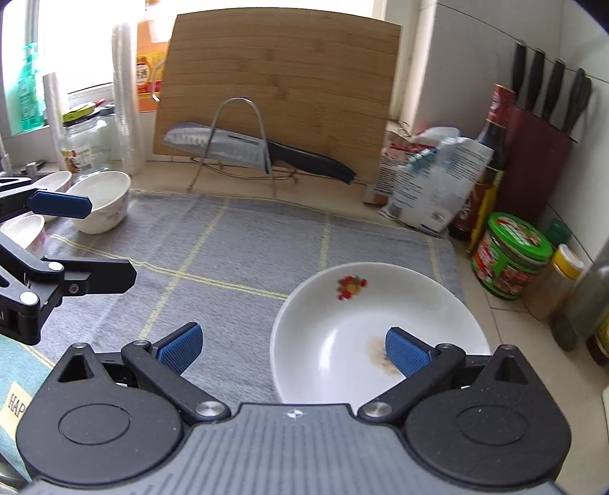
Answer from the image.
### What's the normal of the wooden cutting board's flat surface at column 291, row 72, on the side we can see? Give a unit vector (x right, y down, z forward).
[-0.11, 0.35, -0.93]

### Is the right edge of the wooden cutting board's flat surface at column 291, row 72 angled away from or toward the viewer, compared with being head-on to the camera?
Toward

